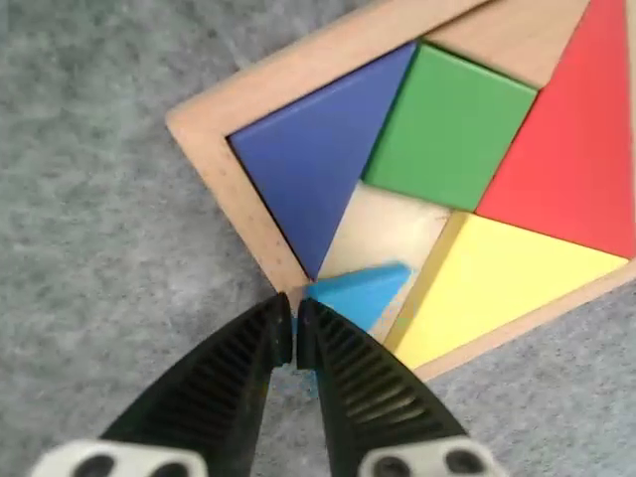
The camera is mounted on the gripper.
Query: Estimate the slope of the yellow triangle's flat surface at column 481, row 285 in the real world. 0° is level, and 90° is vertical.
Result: 1 degree
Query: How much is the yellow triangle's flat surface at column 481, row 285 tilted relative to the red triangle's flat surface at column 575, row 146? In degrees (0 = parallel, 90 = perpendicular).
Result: 1 degree
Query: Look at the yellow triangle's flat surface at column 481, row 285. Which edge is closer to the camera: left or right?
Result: left
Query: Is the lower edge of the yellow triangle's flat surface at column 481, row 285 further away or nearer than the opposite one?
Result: further away
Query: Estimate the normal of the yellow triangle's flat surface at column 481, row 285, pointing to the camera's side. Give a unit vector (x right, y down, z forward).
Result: (0.22, 0.47, -0.86)
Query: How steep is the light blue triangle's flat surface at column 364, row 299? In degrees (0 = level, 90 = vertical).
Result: 6 degrees
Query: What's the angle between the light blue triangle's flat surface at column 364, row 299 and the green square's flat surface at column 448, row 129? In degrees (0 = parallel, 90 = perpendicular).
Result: 5 degrees
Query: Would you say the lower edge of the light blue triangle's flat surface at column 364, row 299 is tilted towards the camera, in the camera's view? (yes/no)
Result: no
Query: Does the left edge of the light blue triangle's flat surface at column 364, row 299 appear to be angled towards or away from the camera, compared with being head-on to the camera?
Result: towards
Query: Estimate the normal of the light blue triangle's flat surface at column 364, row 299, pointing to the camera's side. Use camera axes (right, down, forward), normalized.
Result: (0.24, 0.54, -0.81)
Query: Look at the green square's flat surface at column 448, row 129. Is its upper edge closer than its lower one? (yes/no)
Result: yes
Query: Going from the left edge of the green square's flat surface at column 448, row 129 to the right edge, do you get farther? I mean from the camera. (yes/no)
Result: yes
